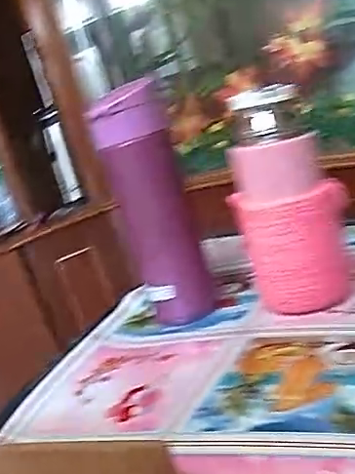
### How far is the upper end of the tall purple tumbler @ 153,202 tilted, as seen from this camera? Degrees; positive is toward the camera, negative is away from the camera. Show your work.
Ends: upper 119,84; lower 189,322
Axis, lower to upper (right, down, forward): (-0.27, -0.94, -0.21)
Result: 9

